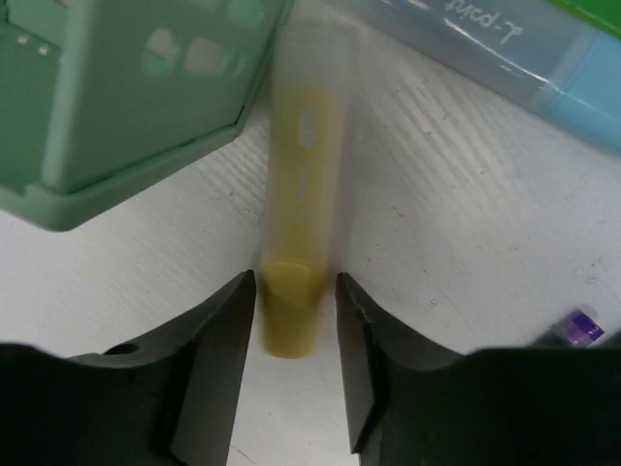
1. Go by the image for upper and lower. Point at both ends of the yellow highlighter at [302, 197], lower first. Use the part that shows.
[284, 357] and [321, 24]
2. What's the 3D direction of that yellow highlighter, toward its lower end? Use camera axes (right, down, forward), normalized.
[-0.11, 0.93, 0.36]
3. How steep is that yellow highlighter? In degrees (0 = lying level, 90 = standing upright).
2 deg
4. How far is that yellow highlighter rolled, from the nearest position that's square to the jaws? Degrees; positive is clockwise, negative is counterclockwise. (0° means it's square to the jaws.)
7
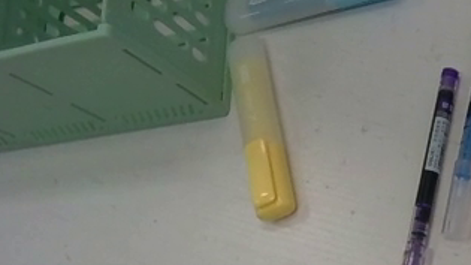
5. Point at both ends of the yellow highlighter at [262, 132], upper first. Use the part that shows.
[244, 36] and [278, 220]
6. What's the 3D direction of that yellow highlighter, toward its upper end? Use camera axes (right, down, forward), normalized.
[-0.10, -0.81, 0.58]
